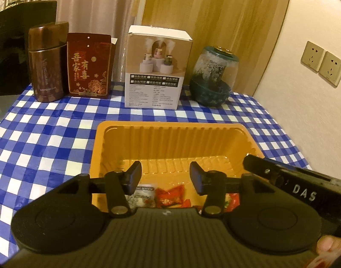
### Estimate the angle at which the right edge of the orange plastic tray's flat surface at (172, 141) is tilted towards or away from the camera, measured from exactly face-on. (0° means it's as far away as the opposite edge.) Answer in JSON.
{"direction": "away", "degrees": 16}

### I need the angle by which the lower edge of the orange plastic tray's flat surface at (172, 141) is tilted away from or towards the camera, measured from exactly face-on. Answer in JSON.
{"direction": "away", "degrees": 33}

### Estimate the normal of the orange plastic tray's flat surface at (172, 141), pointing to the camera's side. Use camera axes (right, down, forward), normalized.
[0.23, 0.49, -0.84]

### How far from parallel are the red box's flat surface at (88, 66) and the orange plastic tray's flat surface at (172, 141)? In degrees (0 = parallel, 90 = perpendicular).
15°

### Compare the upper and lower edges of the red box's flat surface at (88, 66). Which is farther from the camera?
the lower edge

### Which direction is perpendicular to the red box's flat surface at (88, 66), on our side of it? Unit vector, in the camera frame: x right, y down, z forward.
[0.17, 0.70, -0.69]

